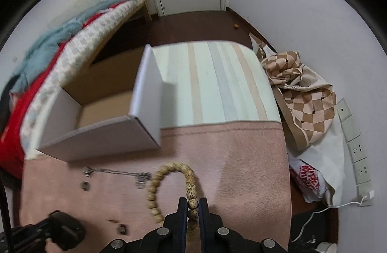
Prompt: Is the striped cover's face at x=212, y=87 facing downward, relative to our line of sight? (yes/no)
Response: no

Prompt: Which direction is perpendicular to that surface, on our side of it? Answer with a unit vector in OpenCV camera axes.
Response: [-0.12, -0.48, -0.87]

